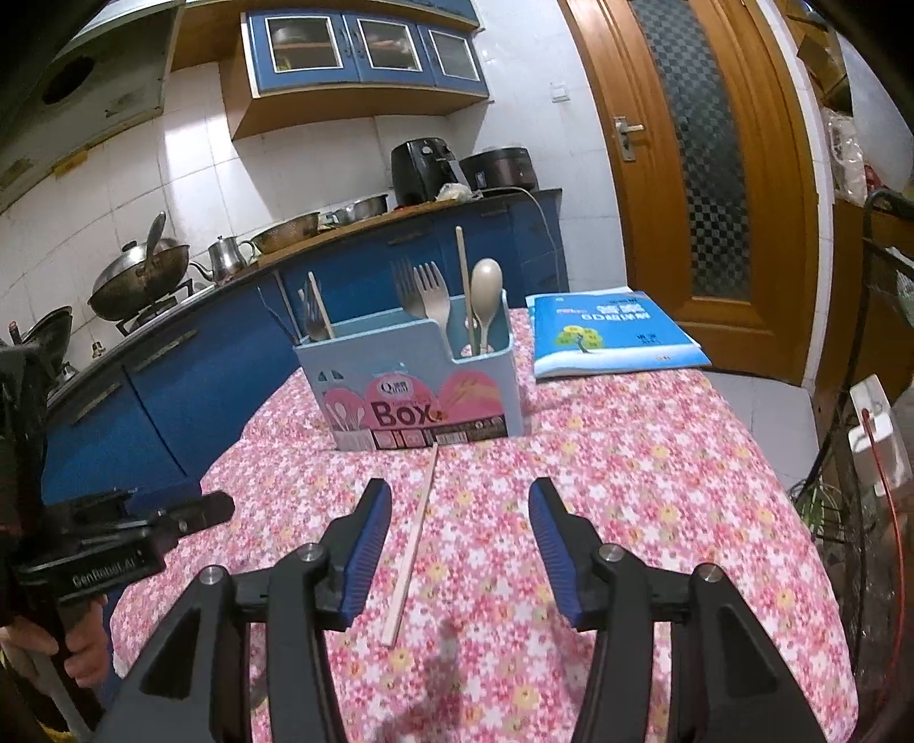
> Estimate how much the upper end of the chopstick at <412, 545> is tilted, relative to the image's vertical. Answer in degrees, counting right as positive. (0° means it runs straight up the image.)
14
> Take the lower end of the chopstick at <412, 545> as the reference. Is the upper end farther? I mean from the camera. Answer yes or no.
Yes.
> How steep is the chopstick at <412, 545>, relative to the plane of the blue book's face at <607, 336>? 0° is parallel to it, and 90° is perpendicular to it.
2 degrees.
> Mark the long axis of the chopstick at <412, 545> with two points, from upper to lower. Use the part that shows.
<438, 443> and <387, 647>
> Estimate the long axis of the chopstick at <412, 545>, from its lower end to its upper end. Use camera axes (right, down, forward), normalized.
(0.12, -0.48, 0.87)
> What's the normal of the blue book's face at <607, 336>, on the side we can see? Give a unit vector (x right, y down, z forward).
(-0.16, -0.89, -0.44)
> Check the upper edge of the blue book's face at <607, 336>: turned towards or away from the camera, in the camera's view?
Away from the camera.
